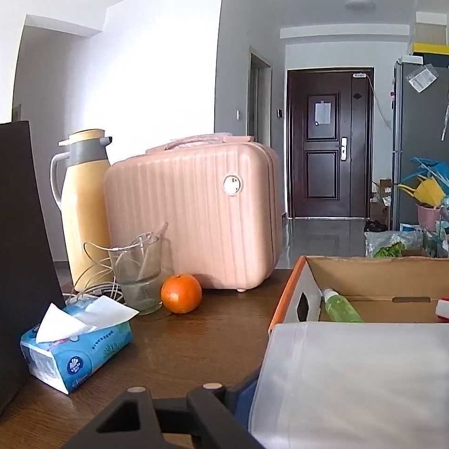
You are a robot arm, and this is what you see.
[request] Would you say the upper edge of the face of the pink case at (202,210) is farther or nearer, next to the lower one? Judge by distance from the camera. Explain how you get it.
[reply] Normal (right, down, forward): x=-0.34, y=0.22, z=-0.92
Result: nearer
